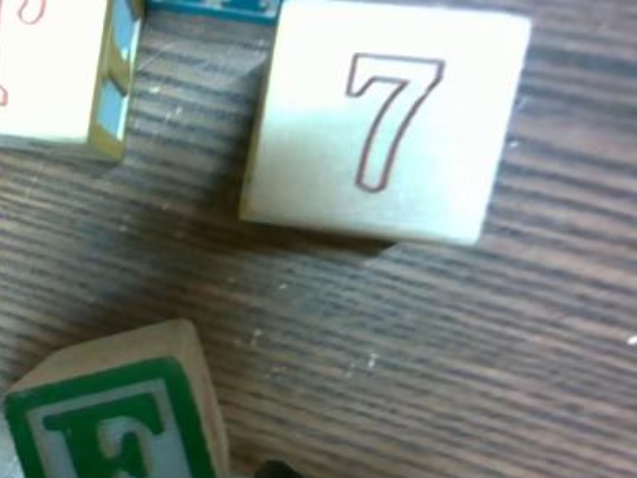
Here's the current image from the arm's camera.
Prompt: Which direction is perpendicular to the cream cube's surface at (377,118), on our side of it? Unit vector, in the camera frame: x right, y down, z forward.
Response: [0.18, 0.02, -0.98]

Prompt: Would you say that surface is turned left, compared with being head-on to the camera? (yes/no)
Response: no

